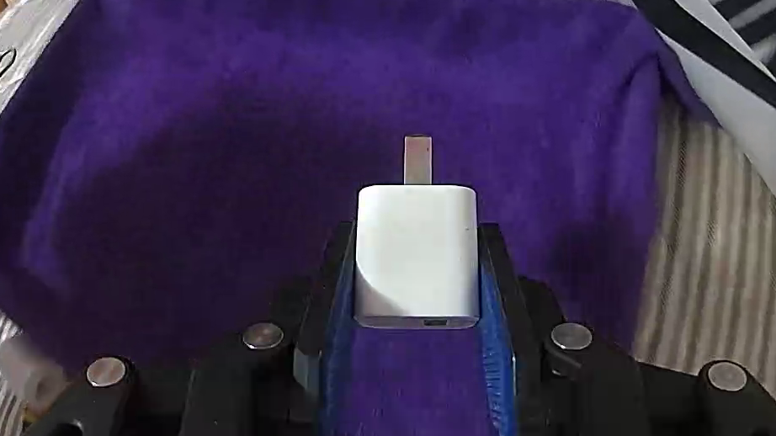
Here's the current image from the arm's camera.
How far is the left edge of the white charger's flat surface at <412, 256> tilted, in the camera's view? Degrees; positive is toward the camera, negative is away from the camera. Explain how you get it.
Normal (right, down, forward): [-0.16, -0.24, -0.96]
Result: -7
